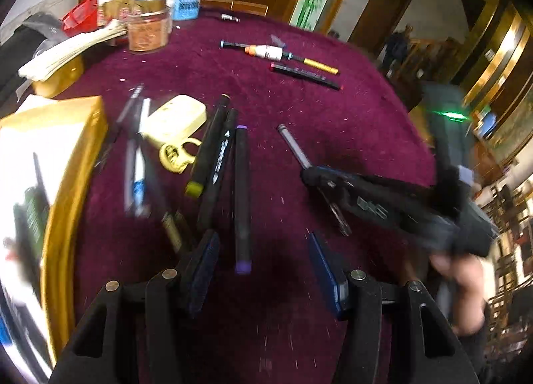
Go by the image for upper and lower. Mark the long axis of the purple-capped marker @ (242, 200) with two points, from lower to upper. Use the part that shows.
(244, 275) and (241, 125)
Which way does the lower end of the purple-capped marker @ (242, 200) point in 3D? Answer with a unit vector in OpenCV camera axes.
(0.08, 0.82, -0.57)
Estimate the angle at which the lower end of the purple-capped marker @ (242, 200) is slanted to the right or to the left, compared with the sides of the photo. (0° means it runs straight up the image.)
right by 1°
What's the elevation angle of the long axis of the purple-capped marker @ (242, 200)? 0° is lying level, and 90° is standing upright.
7°
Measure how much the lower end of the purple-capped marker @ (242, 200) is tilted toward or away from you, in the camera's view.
toward by 38°
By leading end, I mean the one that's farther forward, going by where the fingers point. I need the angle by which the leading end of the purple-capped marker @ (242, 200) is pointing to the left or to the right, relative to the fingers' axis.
left by 5°
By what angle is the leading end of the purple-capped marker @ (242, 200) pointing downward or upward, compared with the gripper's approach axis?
up by 37°
